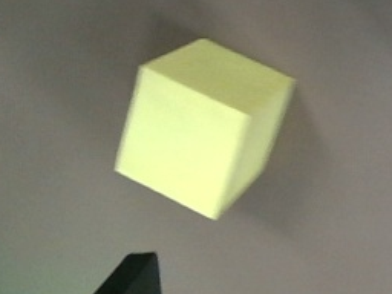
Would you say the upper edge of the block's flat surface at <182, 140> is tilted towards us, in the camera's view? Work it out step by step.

Normal (right, down, forward): [-0.49, 0.37, -0.79]
Result: yep

